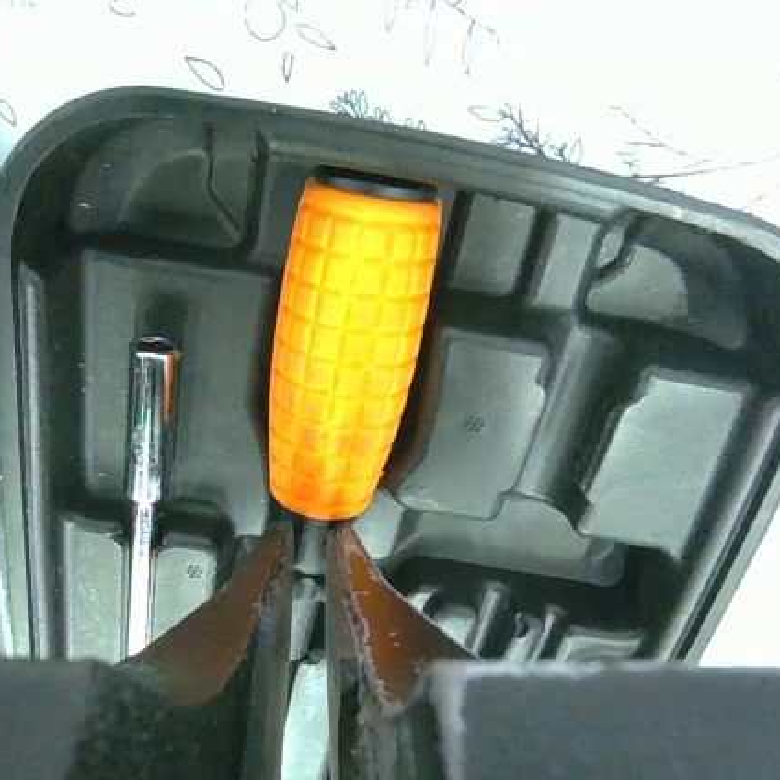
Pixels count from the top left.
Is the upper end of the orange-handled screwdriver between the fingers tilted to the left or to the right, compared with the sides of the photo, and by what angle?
10° to the right
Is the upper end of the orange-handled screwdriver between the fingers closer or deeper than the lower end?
Closer
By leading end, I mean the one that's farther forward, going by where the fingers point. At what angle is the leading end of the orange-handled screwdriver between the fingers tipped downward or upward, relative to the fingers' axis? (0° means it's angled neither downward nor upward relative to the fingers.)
68° upward
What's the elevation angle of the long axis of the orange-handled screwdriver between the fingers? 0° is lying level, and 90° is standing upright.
3°
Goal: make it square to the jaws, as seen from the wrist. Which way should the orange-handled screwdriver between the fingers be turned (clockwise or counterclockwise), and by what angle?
Turn it 9° counterclockwise
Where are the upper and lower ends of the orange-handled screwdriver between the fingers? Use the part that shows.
(375, 175) and (314, 519)
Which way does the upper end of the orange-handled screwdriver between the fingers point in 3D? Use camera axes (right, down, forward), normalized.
[0.19, -0.91, -0.37]
